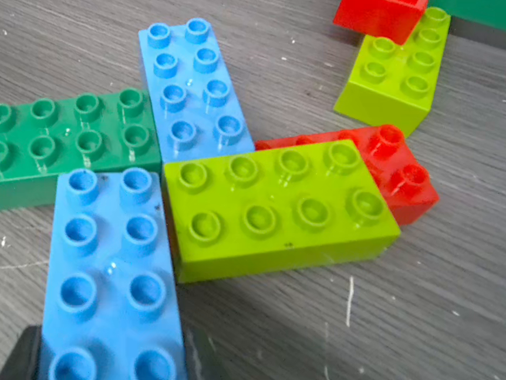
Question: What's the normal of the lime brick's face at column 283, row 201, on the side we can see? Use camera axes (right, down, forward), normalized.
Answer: (0.24, -0.46, -0.85)

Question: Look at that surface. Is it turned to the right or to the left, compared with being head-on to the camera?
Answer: right

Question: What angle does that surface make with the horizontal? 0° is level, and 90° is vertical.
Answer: 3°

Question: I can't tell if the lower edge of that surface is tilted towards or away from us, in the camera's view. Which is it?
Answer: towards

